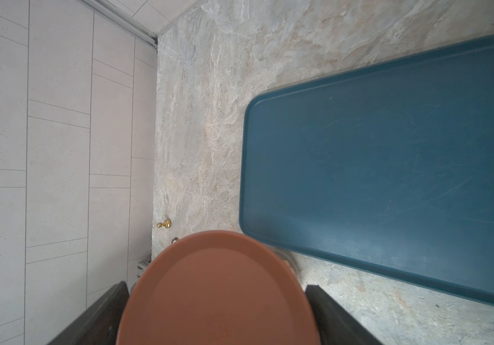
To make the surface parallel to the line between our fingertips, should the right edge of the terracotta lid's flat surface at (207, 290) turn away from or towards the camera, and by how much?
turn it away from the camera by 4 degrees

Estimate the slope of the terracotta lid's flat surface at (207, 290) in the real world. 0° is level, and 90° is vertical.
42 degrees

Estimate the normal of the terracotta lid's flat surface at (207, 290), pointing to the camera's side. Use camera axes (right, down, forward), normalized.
x=0.07, y=-0.45, z=-0.89

